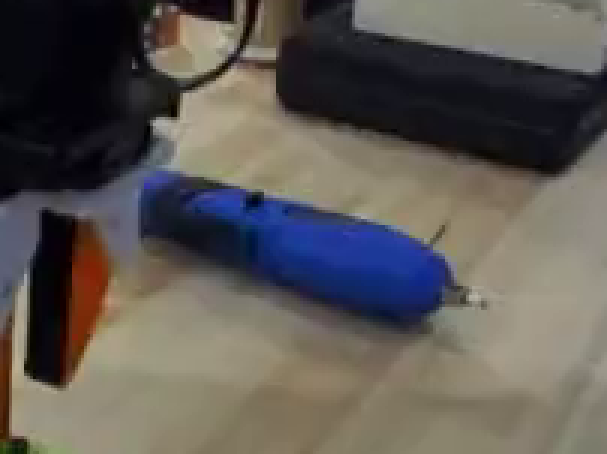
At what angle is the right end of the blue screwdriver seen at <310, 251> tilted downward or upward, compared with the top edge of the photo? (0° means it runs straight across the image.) Down by 18 degrees.
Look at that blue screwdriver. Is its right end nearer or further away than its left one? Nearer.
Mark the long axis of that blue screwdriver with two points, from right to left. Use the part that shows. <484, 308> and <141, 195>
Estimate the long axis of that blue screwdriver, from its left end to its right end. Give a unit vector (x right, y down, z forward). [0.85, 0.28, -0.45]
